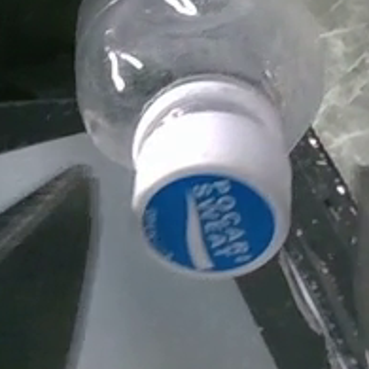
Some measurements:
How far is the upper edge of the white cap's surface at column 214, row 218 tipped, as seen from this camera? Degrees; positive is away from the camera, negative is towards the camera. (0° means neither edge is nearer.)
-34

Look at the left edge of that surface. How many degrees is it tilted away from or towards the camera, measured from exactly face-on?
away by 1°

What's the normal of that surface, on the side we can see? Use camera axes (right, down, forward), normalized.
x=-0.06, y=0.52, z=-0.85

